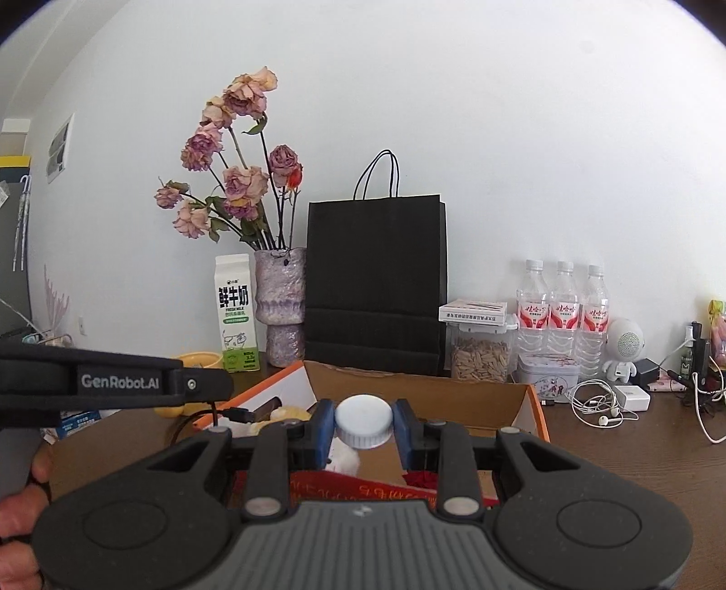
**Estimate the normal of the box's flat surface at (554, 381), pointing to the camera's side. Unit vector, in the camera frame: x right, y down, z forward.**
[-0.20, -0.02, -0.98]

